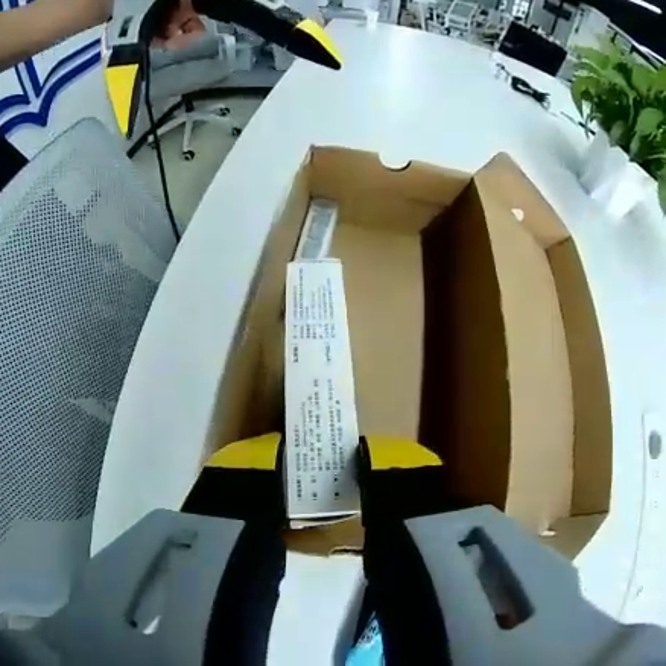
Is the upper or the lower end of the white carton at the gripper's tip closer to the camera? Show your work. Ends: upper (x=318, y=261); lower (x=322, y=526)
Axis, lower to upper (right, down, forward): [-0.04, -0.87, 0.48]
Result: lower
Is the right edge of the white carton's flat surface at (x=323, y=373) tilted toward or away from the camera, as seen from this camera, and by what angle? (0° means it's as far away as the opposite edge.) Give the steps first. Normal (right, down, forward): [0.05, -0.48, -0.88]
Result: away by 1°
